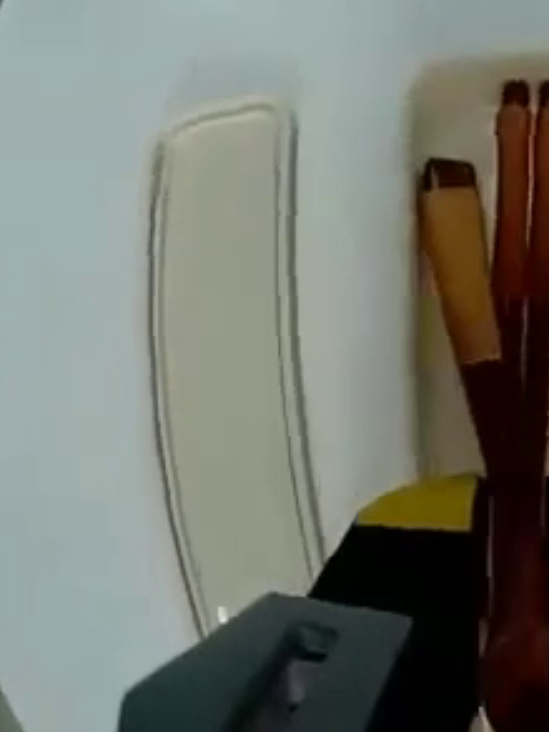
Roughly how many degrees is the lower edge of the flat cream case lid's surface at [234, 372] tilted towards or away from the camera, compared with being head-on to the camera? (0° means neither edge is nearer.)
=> 2 deg away
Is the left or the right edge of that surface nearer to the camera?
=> Right
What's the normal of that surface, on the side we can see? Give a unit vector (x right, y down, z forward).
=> x=-0.45, y=0.02, z=-0.89
